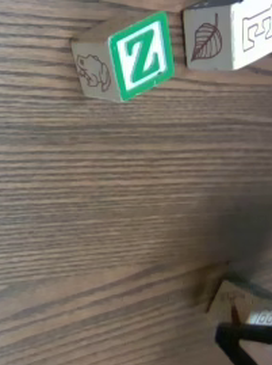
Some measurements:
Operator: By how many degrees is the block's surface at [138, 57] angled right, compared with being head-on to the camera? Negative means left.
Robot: 38
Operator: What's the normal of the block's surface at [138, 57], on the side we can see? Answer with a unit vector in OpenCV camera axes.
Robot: [0.61, 0.26, -0.74]
